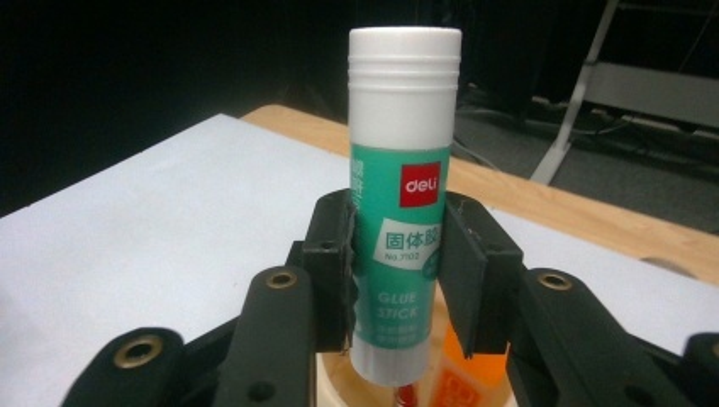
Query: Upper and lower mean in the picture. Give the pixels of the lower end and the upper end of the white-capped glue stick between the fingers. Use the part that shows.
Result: (389,385) and (411,28)
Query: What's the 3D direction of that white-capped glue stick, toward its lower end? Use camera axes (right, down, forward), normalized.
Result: (-0.03, 0.95, 0.30)
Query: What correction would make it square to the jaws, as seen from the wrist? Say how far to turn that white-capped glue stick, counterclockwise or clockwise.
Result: Turn it counterclockwise by 1°.
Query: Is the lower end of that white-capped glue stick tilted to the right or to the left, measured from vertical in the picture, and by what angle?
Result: To the left by 4°.
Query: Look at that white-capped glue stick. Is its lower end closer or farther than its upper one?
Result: Farther.
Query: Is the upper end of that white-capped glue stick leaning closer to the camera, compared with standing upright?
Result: No.
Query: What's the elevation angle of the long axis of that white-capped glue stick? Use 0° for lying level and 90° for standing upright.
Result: 68°.
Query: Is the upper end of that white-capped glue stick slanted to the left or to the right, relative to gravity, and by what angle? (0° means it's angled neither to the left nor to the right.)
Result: To the left by 1°.
